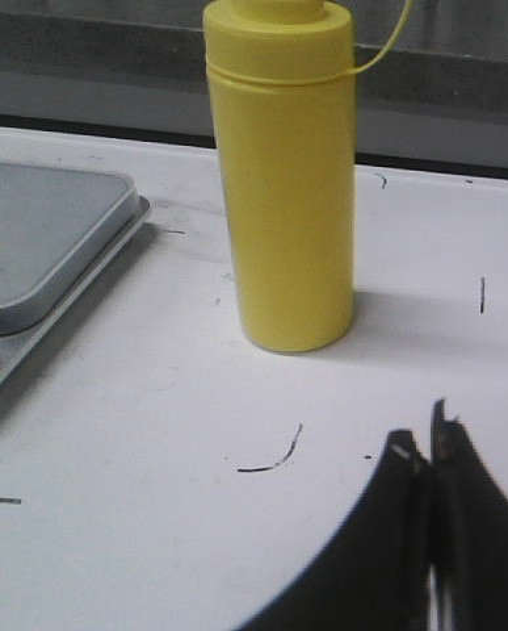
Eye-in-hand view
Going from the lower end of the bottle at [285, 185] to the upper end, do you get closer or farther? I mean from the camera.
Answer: Closer
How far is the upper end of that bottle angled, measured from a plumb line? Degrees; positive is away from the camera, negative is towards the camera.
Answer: -1
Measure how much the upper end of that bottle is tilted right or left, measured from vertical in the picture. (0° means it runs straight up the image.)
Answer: Left by 5°
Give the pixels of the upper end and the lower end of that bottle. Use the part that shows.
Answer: [269, 0] and [299, 350]
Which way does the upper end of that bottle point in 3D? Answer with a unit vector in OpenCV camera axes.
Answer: [-0.10, -0.78, -0.62]
